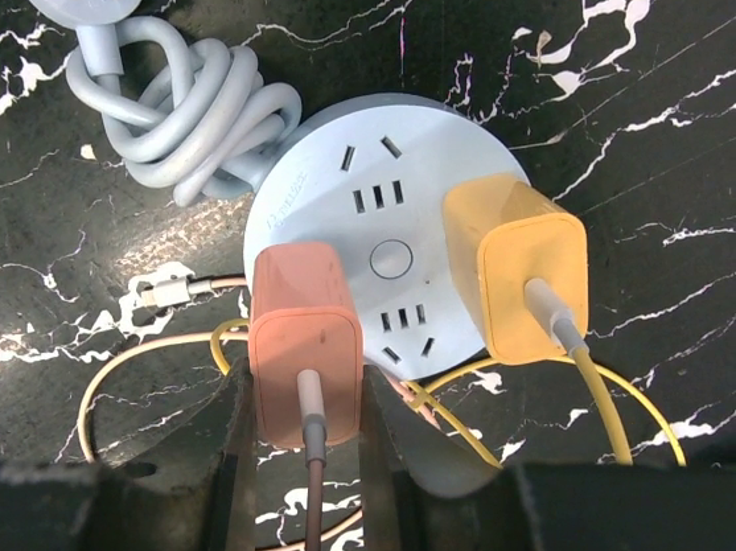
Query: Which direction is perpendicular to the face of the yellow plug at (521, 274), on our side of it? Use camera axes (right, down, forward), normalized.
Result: (0.05, 0.35, -0.93)
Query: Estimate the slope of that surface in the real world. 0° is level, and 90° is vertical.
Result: 2 degrees.
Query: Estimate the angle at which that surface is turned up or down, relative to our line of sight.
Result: 22 degrees down.
